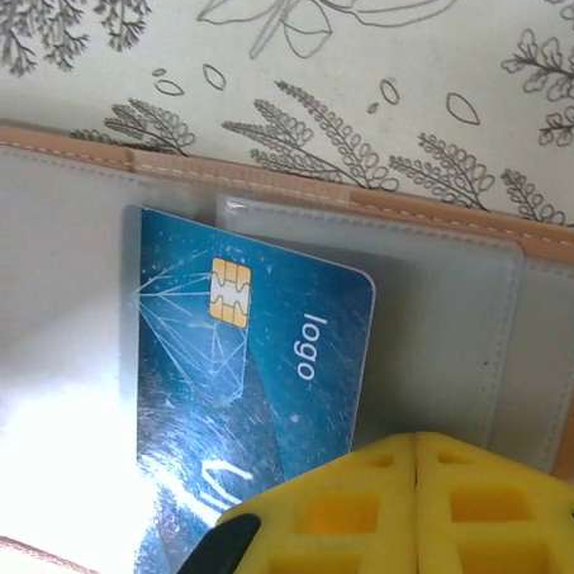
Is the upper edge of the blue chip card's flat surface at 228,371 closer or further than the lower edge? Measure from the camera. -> Closer.
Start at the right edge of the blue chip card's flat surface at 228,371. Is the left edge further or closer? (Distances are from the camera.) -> Further.
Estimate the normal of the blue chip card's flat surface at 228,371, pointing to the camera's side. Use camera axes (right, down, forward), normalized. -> [-0.51, 0.23, -0.83]
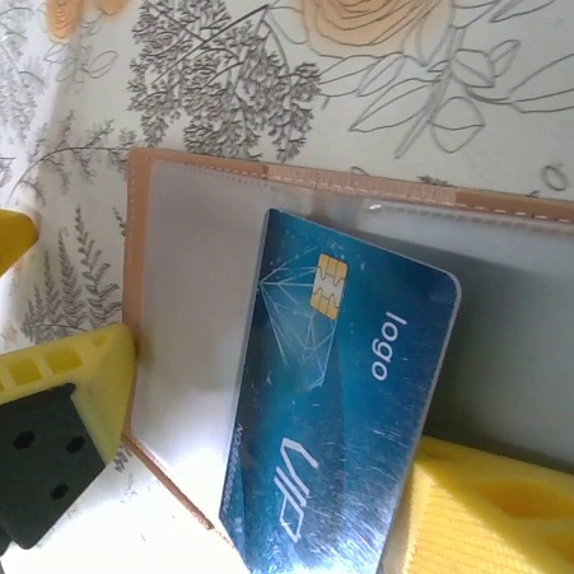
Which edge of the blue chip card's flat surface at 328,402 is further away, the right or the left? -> The left edge.
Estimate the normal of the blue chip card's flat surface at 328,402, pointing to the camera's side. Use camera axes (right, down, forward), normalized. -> [-0.78, 0.02, -0.62]
